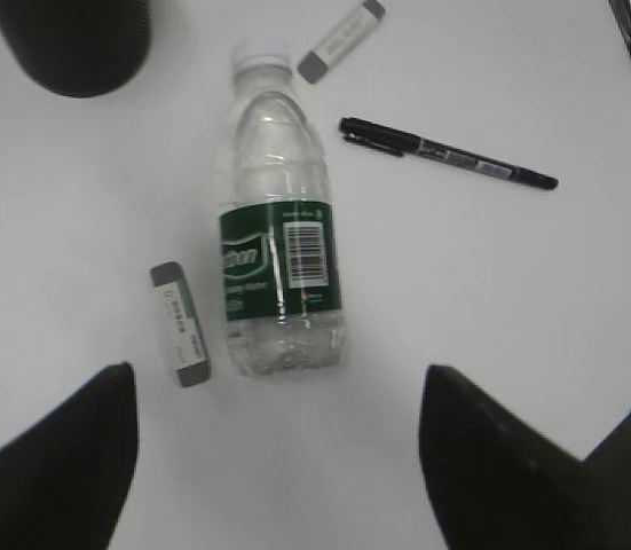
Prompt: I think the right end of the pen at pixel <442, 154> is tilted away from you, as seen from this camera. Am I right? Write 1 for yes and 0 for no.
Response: 1

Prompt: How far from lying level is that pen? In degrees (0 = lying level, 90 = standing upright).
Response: 0 degrees

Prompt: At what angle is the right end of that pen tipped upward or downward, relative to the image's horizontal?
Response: 15 degrees down

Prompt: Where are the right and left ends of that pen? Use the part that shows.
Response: <558, 184> and <338, 127>

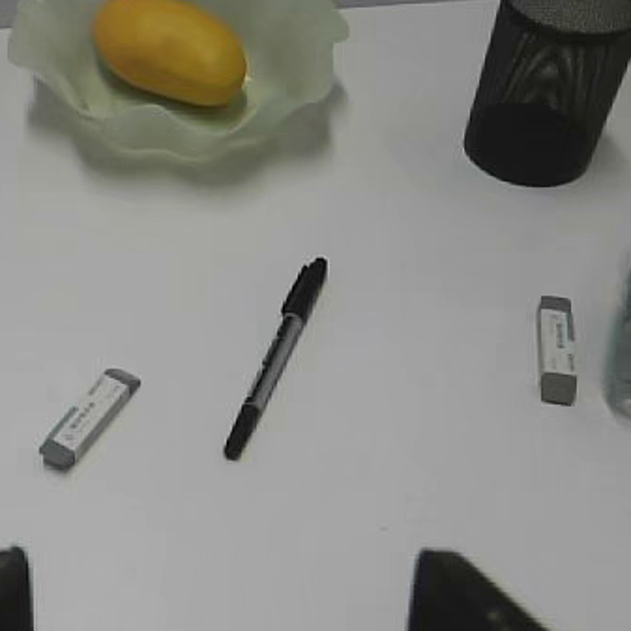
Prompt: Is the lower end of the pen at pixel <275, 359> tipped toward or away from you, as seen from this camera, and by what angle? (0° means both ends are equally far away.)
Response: 40 degrees toward

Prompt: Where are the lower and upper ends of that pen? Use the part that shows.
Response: <230, 459> and <321, 257>

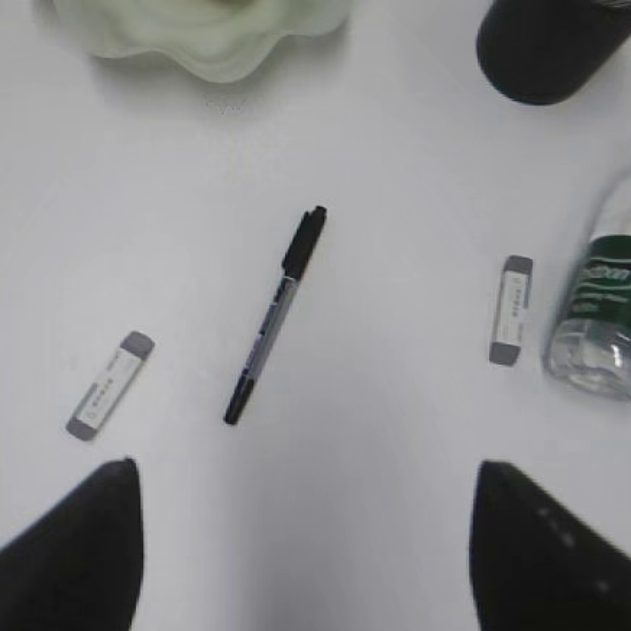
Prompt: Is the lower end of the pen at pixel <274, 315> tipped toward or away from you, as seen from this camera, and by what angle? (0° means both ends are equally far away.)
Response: 10 degrees toward

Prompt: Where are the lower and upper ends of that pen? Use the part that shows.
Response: <230, 424> and <319, 205>

